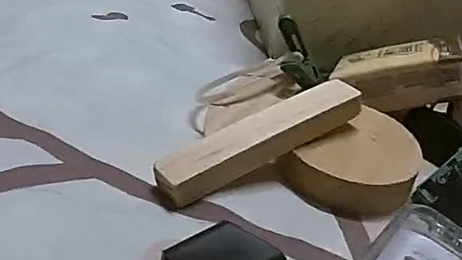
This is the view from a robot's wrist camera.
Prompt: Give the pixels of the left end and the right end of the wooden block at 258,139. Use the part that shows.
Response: 159,190 and 357,91

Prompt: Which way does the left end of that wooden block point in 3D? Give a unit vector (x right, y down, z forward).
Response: [-0.81, 0.41, -0.43]

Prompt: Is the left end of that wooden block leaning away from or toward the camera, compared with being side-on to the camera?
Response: Toward the camera

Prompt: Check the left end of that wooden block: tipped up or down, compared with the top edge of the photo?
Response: Down

